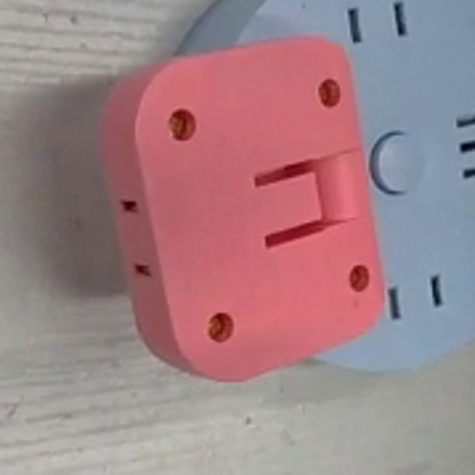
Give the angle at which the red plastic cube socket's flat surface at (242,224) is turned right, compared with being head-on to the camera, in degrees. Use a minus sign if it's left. 33
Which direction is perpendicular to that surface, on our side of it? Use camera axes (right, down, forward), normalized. [0.54, 0.05, -0.84]
